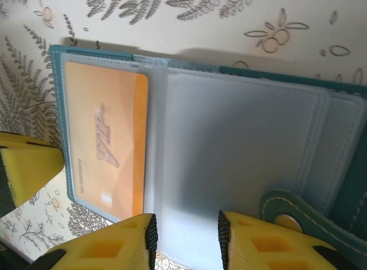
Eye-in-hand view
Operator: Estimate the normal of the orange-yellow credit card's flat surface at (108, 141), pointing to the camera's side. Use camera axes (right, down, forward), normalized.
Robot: (-0.46, 0.27, -0.84)
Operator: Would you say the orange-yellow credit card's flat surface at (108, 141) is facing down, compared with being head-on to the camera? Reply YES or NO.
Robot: YES
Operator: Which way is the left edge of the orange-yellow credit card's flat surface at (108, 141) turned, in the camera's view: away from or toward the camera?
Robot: away
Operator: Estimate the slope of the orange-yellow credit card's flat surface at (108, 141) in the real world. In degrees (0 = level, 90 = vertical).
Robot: 3 degrees
